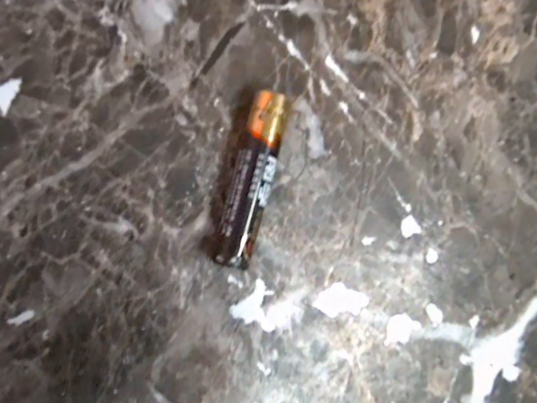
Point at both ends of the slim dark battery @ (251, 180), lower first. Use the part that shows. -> (229, 266) and (273, 91)
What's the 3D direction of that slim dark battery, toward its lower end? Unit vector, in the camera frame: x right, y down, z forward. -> x=-0.26, y=0.96, z=-0.08
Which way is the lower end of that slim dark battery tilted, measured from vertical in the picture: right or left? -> left
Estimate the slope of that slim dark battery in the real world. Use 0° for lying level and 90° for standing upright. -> 0°
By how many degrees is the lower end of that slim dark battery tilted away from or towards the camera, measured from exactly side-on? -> towards the camera by 6°
